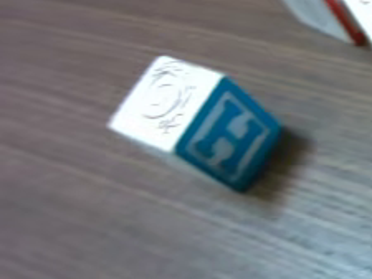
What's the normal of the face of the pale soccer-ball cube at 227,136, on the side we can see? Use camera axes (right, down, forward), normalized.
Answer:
[0.50, 0.24, -0.83]
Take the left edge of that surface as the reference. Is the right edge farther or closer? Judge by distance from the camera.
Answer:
farther
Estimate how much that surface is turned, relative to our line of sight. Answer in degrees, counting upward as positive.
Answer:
-16
